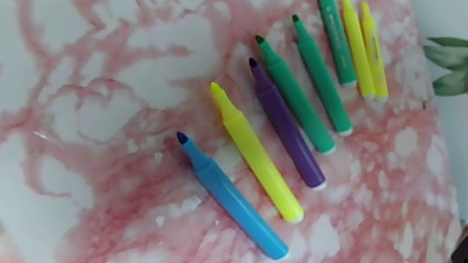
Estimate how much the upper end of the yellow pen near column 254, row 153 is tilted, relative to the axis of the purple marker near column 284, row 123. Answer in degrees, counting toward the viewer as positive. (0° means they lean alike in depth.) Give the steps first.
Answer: Ends: upper column 212, row 82; lower column 298, row 222
Axis, lower to upper (right, down, forward): (-0.50, -0.81, -0.32)
Other ends: upper column 251, row 58; lower column 319, row 189
Other axis, lower to upper: (-0.47, -0.84, -0.27)
Result: 3
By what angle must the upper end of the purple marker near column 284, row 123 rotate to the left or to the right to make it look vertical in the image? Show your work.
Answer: Ends: upper column 251, row 58; lower column 319, row 189
Result: Turn it 27° right.
